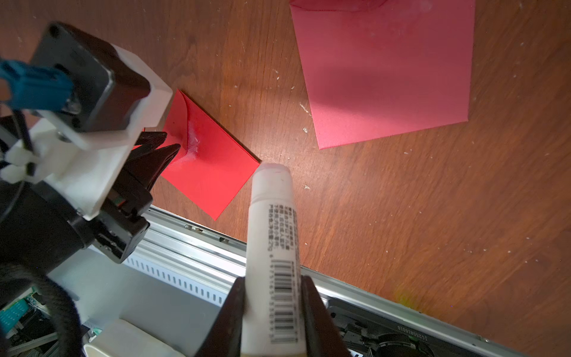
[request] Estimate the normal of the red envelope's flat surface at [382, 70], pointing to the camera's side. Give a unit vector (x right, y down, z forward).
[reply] [-0.24, 0.43, -0.87]
